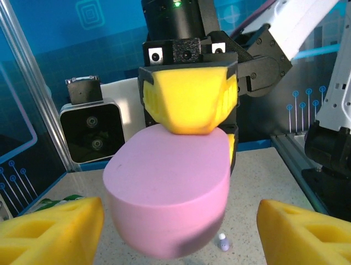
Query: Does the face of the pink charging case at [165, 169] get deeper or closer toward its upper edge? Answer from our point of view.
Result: Deeper.
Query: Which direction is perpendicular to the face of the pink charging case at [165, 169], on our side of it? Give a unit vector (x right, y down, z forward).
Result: [-0.06, -0.89, -0.45]
